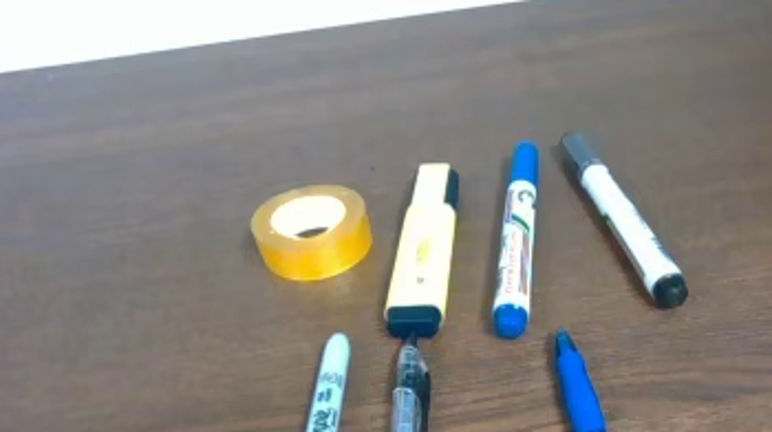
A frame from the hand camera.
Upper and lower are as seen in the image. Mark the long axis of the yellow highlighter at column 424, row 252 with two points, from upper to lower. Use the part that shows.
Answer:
column 440, row 162 and column 410, row 339
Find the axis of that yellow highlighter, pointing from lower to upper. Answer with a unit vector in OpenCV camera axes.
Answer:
(0.15, -0.61, 0.78)
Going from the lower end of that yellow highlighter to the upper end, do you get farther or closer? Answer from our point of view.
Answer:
Farther.
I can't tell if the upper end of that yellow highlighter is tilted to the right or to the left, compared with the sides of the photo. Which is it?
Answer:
Right.
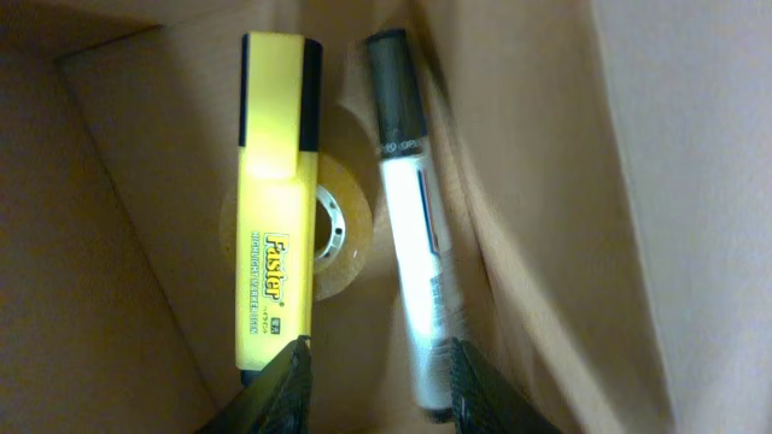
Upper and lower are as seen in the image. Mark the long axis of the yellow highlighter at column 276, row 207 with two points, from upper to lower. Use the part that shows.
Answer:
column 279, row 32 and column 274, row 379
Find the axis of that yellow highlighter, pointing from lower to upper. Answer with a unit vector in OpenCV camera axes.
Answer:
(0.06, -0.98, -0.17)
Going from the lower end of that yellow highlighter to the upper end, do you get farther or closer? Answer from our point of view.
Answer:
Closer.
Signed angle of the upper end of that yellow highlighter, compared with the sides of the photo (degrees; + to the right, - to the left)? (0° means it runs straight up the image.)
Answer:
1
